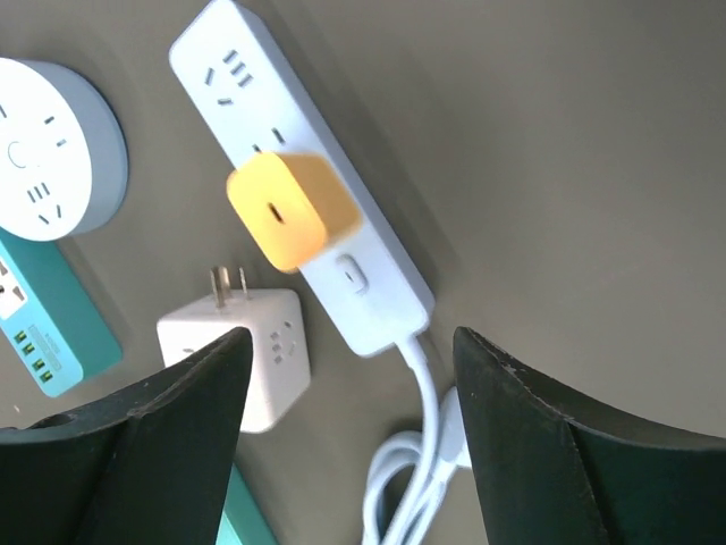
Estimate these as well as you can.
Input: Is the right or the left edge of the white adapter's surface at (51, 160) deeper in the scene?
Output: Left
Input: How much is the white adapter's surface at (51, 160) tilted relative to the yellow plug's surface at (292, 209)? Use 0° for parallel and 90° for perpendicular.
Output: 4 degrees
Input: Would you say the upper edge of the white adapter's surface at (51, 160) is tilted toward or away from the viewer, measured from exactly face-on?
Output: Toward
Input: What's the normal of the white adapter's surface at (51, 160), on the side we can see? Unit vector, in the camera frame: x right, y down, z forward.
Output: (-0.24, 0.29, -0.93)
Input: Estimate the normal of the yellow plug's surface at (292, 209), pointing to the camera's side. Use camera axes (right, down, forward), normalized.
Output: (-0.29, 0.24, -0.92)
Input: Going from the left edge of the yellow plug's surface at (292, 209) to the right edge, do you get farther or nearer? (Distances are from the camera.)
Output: Nearer
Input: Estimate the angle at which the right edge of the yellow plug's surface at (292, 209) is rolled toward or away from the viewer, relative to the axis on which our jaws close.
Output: 18 degrees toward
